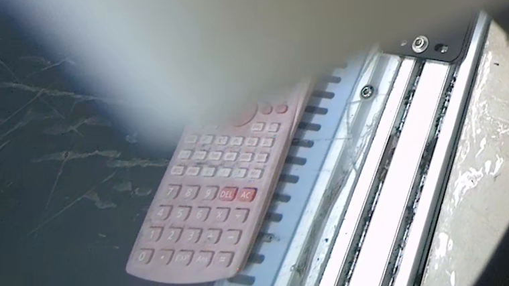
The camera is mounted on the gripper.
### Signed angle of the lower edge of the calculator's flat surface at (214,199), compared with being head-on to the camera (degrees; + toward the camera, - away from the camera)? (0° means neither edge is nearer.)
0

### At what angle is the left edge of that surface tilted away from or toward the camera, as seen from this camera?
35° away

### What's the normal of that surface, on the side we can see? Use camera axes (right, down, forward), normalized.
[-0.54, -0.06, -0.84]

